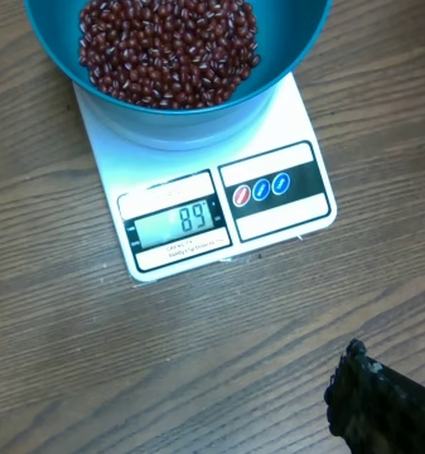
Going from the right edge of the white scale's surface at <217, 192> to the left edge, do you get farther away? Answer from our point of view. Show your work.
Normal (right, down, forward): (0.16, -0.03, -0.99)
Result: no
